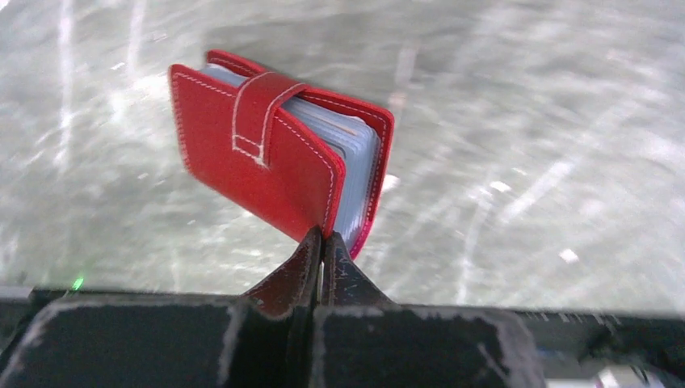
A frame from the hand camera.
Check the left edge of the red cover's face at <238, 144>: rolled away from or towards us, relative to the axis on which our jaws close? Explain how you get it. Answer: Normal (right, down, forward): (-0.53, 0.49, -0.70)
Line between the fingertips: (1.00, 0.01, 0.00)
Result: away
